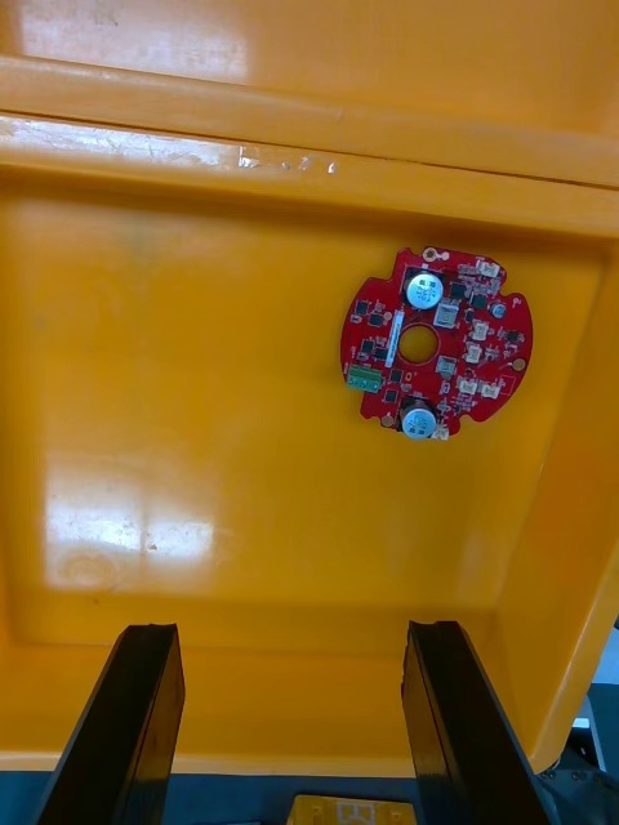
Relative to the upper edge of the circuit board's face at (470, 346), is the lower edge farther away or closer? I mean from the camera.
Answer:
farther away
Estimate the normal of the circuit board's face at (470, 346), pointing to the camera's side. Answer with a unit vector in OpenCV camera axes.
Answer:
(-0.08, 0.35, -0.93)
